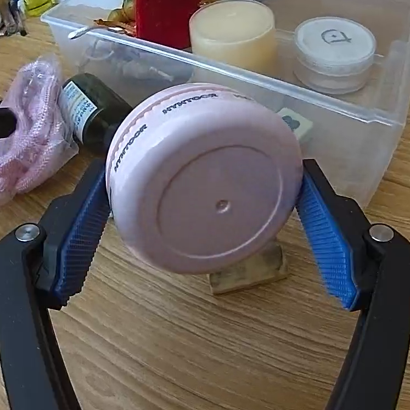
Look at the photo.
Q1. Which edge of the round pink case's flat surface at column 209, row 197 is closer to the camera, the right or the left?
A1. the left edge

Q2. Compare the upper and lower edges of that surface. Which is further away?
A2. the lower edge

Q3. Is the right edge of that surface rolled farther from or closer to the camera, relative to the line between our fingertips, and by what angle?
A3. farther from the camera by 18°

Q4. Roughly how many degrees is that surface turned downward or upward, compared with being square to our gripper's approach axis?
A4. downward by 4°

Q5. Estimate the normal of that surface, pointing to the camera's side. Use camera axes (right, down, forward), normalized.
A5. [0.31, 0.60, -0.73]

